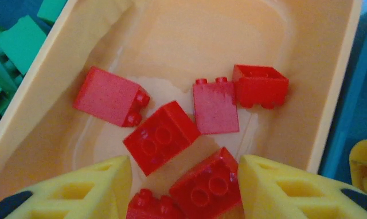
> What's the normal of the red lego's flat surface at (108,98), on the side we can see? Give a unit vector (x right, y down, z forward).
(-0.05, -0.06, -1.00)
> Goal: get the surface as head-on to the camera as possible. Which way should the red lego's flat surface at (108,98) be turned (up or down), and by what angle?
turn it 7 degrees down
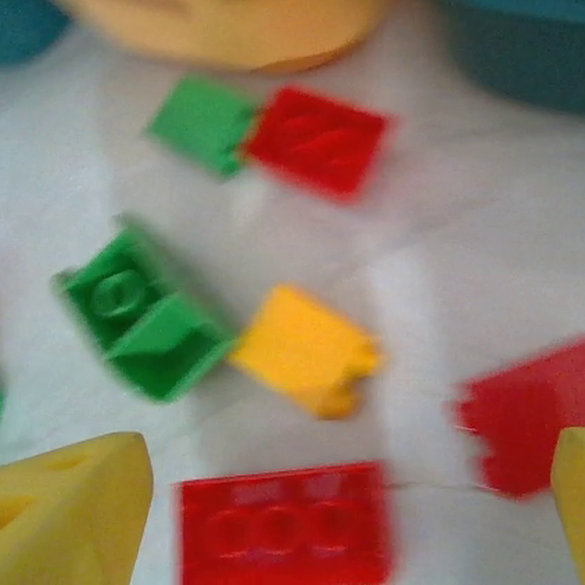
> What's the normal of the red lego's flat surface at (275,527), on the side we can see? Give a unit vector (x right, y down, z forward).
(-0.35, -0.28, -0.89)
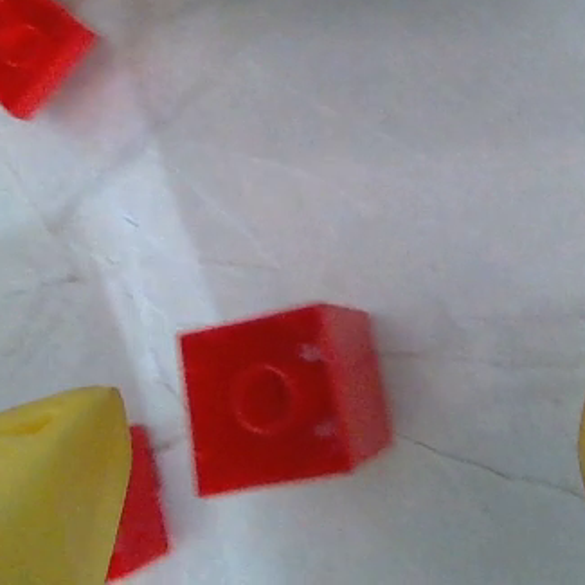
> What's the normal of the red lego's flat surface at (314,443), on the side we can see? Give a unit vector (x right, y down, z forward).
(-0.31, -0.04, -0.95)
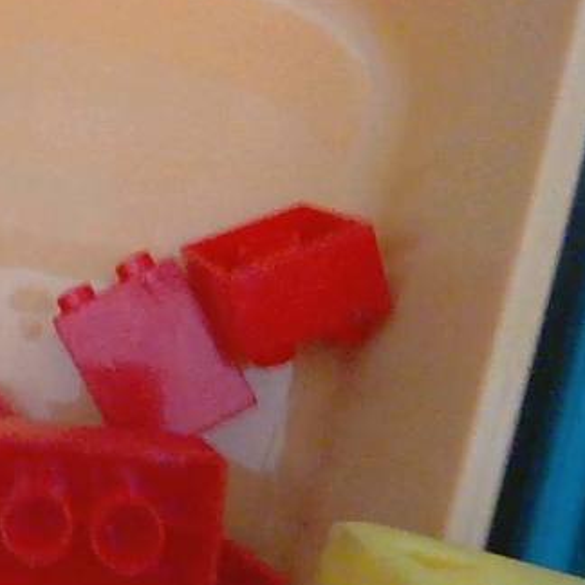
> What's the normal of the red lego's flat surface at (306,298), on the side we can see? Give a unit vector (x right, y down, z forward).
(0.36, 0.03, -0.93)
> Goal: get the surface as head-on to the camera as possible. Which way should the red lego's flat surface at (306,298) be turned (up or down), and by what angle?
turn it 3 degrees up
